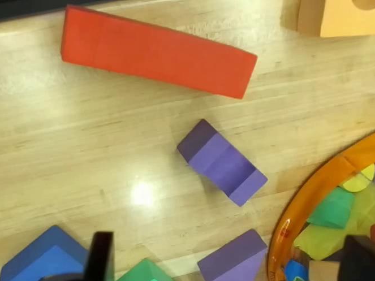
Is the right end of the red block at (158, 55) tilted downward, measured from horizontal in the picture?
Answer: Yes.
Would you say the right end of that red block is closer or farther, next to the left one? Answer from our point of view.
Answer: Farther.
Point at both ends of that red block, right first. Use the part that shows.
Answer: (251, 77) and (63, 32)
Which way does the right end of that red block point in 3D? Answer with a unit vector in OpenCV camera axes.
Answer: [0.92, 0.17, 0.36]
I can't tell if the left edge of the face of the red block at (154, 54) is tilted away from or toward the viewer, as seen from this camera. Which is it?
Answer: Toward the viewer.
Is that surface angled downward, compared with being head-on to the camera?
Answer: Yes.
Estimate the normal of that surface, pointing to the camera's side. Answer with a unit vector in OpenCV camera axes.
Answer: [0.28, 0.39, -0.88]
